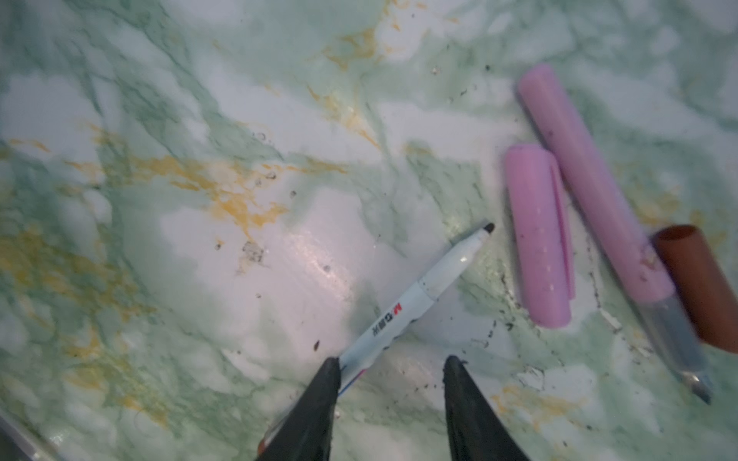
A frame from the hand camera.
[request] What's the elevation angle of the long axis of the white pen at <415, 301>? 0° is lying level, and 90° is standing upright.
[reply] 2°
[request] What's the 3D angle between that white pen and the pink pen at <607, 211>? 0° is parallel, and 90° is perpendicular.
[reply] 77°
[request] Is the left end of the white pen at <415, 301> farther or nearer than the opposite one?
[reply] Farther
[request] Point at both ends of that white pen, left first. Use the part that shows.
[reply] <331, 384> and <493, 224>
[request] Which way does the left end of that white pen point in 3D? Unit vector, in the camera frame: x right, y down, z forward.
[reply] [-0.68, 0.70, 0.22]
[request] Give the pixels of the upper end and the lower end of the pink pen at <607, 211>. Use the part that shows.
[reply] <530, 69> and <709, 402>
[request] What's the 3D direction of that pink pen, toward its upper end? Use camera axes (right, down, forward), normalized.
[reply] [-0.54, -0.84, -0.04]
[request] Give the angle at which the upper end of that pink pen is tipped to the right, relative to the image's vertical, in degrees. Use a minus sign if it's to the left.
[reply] -28
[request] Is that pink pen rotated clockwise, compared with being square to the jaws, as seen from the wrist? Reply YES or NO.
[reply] NO
